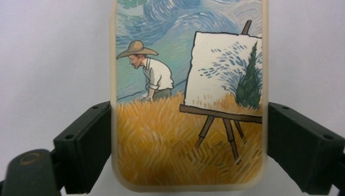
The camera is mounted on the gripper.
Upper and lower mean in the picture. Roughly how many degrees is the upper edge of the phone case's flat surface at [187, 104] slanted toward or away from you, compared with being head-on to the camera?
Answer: toward me by 3 deg
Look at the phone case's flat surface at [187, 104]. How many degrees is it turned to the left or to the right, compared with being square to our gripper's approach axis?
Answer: to the left by 2 deg
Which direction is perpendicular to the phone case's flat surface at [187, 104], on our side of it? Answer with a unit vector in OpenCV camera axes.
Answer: [-0.03, 0.01, -1.00]
